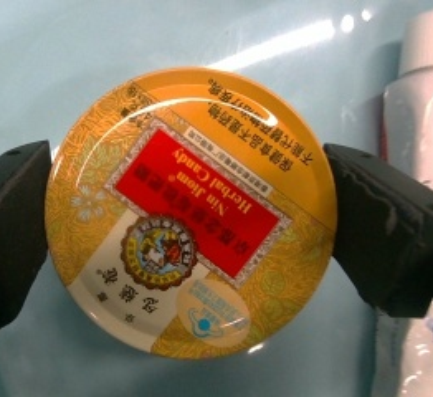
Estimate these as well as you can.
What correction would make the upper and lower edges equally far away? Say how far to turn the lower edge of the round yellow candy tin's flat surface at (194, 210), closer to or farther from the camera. Turn it 4° closer to the camera
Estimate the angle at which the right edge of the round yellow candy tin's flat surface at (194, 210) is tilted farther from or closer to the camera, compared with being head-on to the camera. 5° farther
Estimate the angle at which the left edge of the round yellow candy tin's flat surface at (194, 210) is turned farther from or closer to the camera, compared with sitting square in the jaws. 1° farther
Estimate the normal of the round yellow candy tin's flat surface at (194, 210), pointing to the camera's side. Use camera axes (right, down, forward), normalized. x=0.14, y=0.03, z=-0.99
